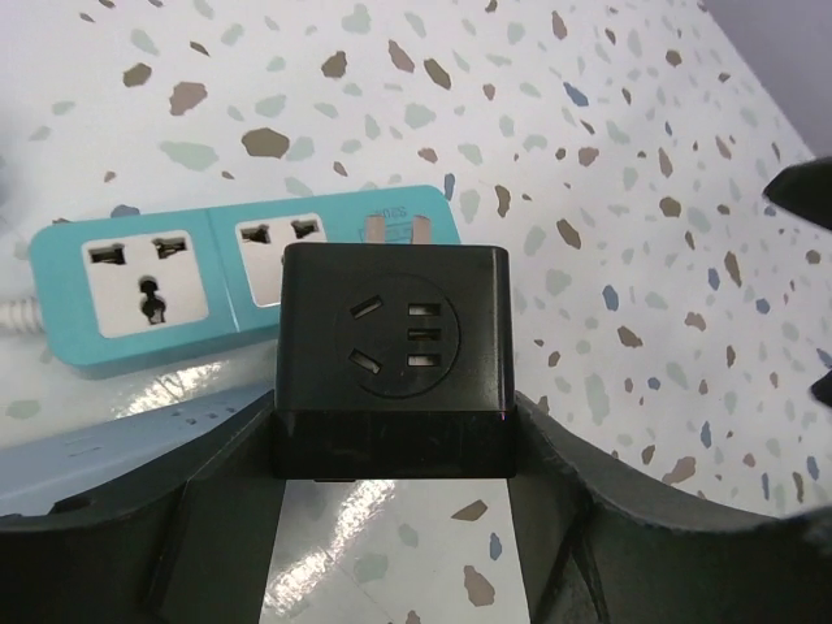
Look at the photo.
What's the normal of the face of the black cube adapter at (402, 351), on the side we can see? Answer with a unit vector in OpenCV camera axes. x=0.06, y=-0.21, z=-0.98
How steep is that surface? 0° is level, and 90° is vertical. 20 deg
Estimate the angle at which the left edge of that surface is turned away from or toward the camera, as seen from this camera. 2 deg toward the camera
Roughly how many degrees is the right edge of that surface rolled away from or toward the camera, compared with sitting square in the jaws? 4 deg away from the camera
